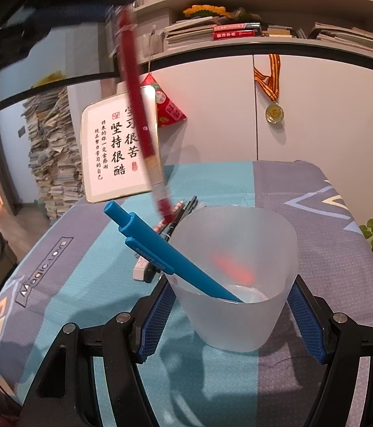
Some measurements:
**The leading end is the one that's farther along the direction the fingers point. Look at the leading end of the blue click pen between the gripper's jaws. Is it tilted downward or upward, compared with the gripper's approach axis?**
down

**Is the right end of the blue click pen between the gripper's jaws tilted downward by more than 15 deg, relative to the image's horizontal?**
yes

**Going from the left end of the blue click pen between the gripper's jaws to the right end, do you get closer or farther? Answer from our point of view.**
farther

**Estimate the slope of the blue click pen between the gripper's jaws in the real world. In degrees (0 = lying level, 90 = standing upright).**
61 deg

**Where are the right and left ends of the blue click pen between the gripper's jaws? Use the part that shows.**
[239, 307] and [105, 205]

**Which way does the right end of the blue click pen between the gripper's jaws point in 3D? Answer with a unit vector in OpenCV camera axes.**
(0.64, 0.64, 0.43)

